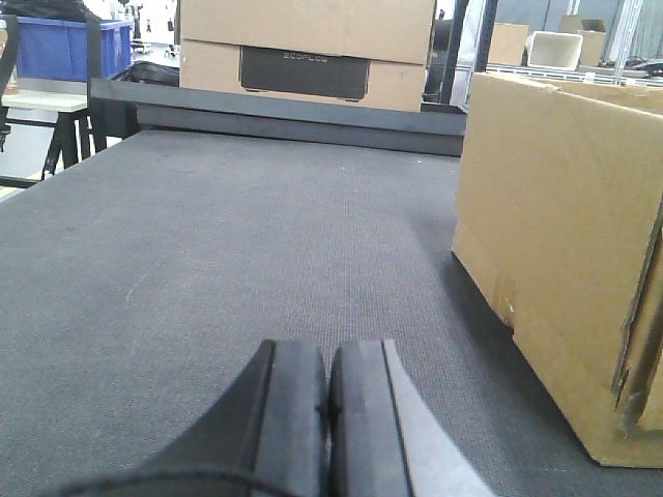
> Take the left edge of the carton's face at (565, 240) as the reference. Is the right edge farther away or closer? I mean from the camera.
closer
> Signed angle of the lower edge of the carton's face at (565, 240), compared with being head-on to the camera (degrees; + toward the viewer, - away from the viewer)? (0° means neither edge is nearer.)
-2
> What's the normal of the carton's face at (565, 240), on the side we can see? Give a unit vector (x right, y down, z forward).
(-1.00, 0.01, -0.05)
